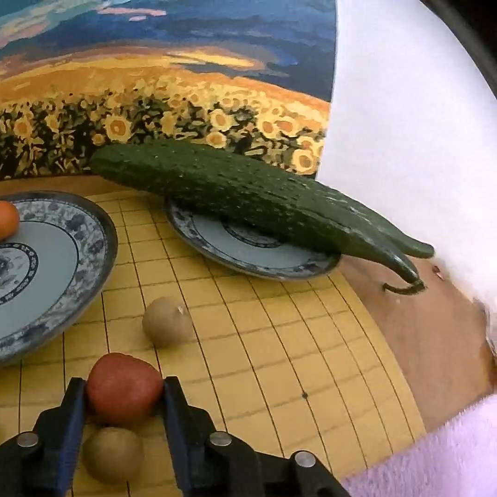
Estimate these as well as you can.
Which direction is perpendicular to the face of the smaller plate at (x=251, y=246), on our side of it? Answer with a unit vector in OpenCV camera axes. (0.24, -0.79, -0.57)
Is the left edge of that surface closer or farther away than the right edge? closer
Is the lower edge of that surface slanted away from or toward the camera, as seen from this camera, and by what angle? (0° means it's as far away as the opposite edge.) toward by 55°
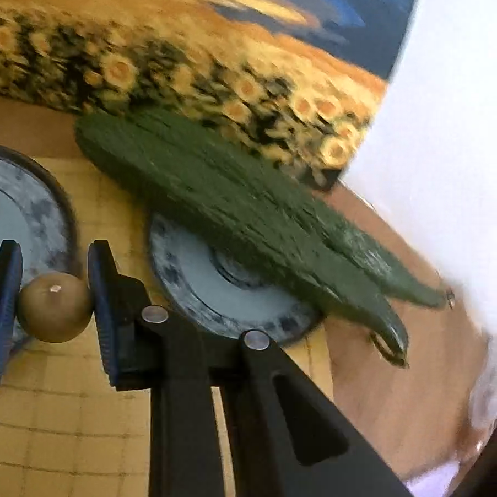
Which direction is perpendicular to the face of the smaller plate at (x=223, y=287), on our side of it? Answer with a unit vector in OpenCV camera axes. (0.41, -0.53, -0.75)
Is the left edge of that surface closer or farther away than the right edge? closer
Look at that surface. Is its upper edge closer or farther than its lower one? farther
